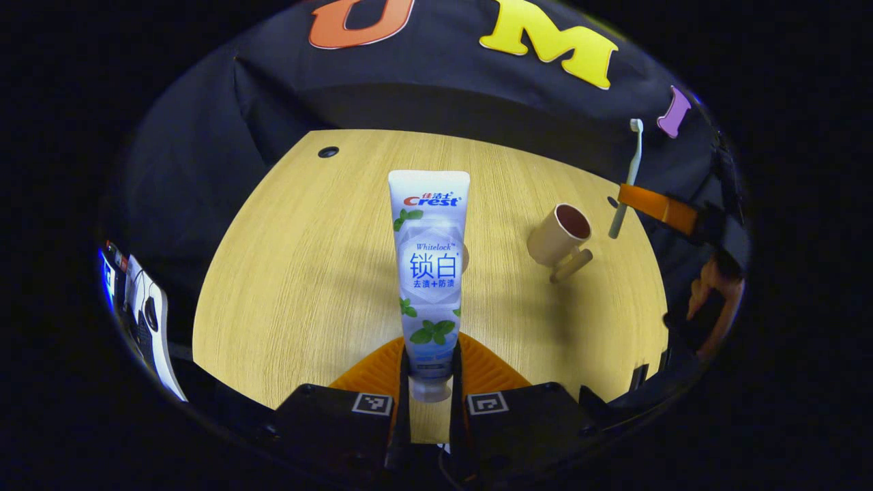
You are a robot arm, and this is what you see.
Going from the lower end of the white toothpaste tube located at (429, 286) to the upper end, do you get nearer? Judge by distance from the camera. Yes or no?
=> Yes.
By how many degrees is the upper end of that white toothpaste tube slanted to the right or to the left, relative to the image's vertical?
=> Left by 2°.
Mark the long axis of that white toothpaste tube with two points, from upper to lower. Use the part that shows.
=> (425, 169) and (434, 402)
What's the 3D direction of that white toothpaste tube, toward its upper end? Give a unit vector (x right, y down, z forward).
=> [-0.02, -0.99, -0.16]
